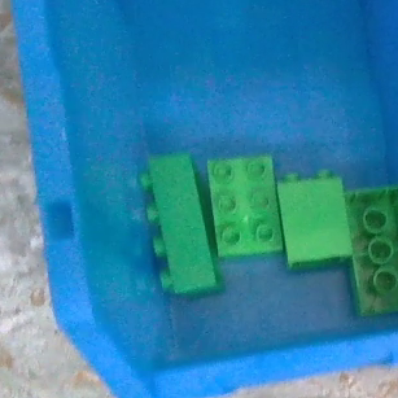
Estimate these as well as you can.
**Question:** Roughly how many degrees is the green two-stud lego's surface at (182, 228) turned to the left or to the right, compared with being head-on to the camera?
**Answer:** 10 degrees left

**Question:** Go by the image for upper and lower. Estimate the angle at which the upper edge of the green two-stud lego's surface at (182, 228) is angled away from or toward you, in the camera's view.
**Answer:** 12 degrees away

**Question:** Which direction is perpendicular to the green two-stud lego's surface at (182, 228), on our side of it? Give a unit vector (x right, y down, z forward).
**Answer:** [-0.14, -0.26, -0.96]

